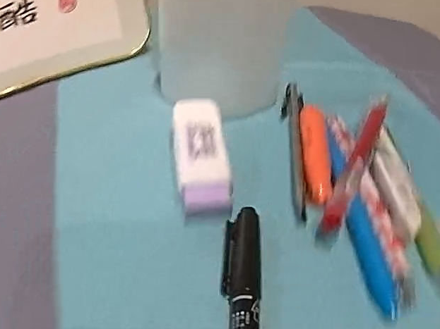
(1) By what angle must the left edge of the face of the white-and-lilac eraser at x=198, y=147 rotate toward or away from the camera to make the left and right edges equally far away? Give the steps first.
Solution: Normal (right, down, forward): (0.05, -0.74, -0.68)
Result: Turn it 1° away from the camera.
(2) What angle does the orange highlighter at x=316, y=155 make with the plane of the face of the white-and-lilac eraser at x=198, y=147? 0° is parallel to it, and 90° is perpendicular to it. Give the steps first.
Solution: Ends: upper x=311, y=105; lower x=319, y=205
Axis, lower to upper (right, down, forward): (0.08, -0.70, 0.71)
Other normal: (0.05, -0.74, -0.68)
Result: 2°.
